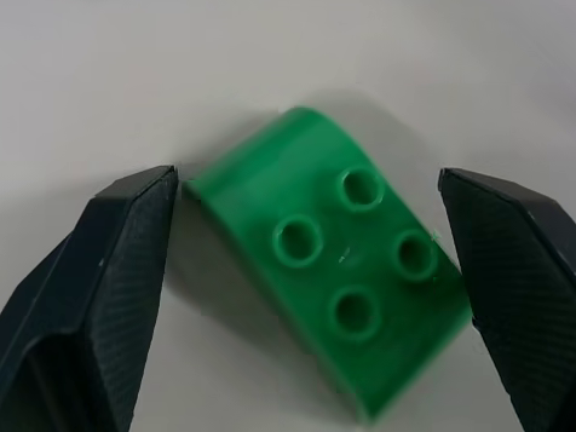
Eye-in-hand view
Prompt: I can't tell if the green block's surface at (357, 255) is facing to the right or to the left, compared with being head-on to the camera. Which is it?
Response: Right.

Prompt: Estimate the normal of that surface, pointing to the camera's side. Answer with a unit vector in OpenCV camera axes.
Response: x=0.17, y=-0.24, z=-0.96

